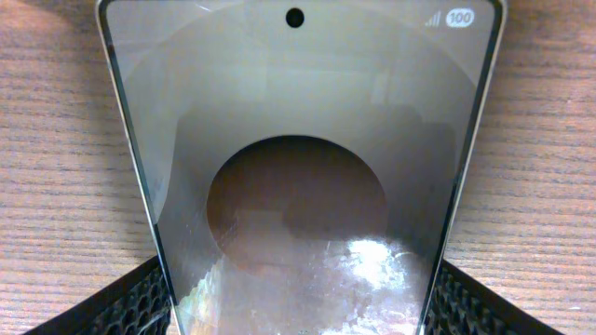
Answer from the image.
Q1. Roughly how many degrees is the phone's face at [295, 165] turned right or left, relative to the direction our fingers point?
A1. Left by 2°

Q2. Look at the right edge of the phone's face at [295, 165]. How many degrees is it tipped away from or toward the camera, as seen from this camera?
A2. Toward the camera by 3°

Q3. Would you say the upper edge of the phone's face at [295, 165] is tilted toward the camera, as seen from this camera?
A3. Yes

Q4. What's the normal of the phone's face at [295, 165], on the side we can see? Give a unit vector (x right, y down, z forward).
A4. [-0.04, 0.41, -0.91]

